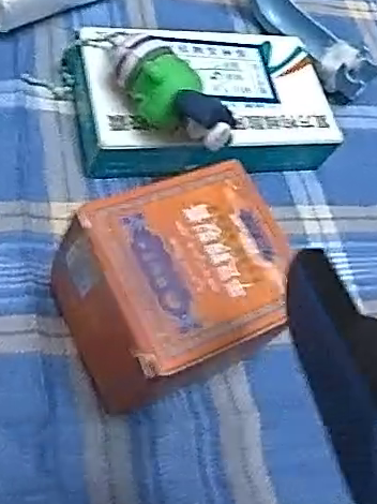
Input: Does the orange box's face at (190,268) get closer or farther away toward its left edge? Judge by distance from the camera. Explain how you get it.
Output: Normal (right, down, forward): x=0.33, y=-0.40, z=-0.85
Result: closer
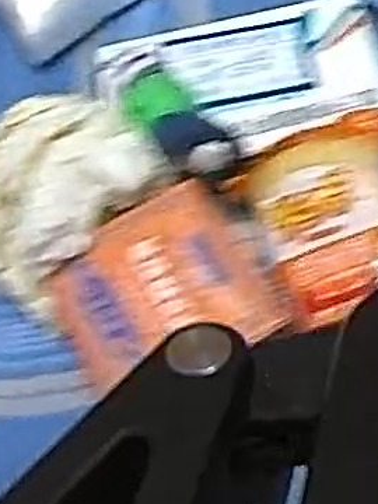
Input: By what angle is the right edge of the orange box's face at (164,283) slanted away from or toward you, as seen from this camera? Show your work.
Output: Normal (right, down, forward): x=-0.19, y=-0.38, z=-0.90
Result: toward me by 14°
